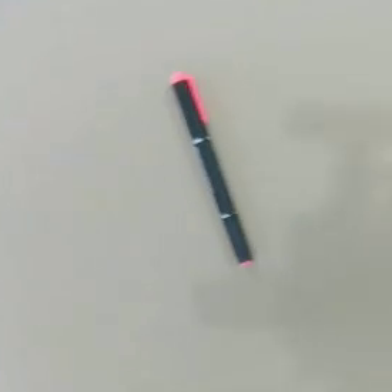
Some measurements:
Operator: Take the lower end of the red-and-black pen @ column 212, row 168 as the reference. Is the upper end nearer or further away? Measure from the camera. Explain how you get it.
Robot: Ends: upper column 178, row 72; lower column 246, row 264
Axis, lower to upper (right, down, forward): [-0.33, -0.94, 0.10]
Result: Further away.
